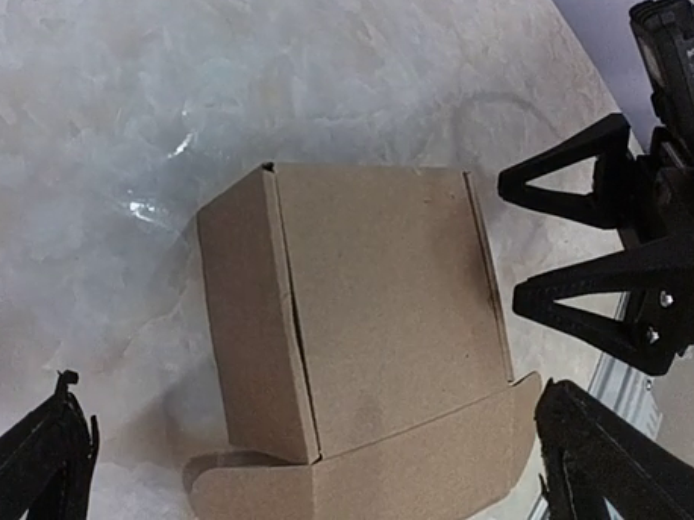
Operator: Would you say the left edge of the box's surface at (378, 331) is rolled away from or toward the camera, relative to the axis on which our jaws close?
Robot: Toward the camera.
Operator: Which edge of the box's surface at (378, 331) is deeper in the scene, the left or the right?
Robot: The right edge.
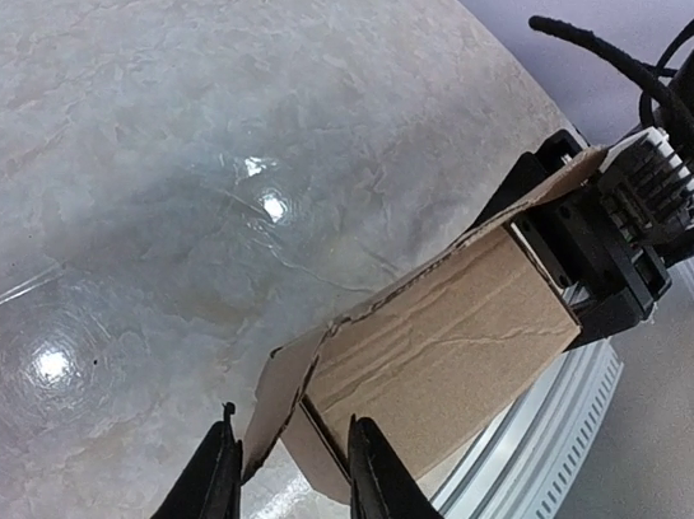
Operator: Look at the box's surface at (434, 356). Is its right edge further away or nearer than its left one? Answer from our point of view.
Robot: Further away.
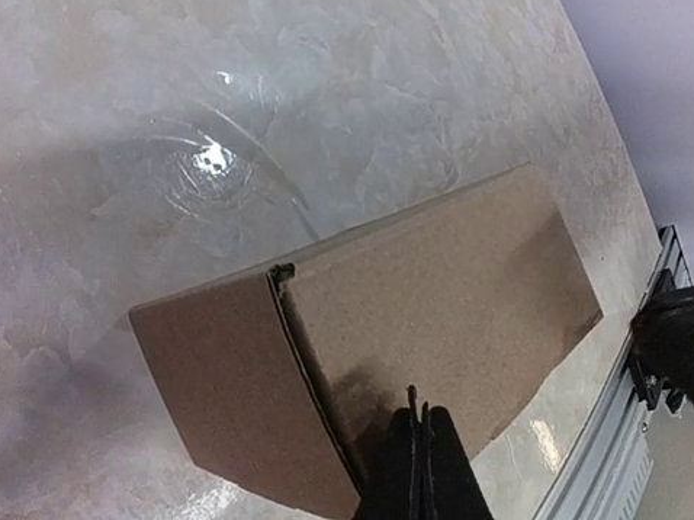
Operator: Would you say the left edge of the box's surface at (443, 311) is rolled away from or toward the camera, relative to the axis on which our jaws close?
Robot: Toward the camera.
